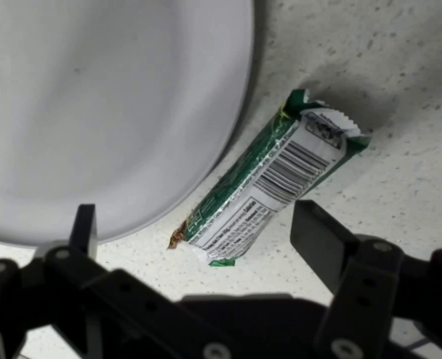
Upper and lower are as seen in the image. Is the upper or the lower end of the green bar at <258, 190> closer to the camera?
The upper end
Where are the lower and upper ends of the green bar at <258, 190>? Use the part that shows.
<190, 265> and <333, 106>
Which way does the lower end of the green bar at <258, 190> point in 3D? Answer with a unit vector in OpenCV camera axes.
[-0.56, 0.72, 0.41]
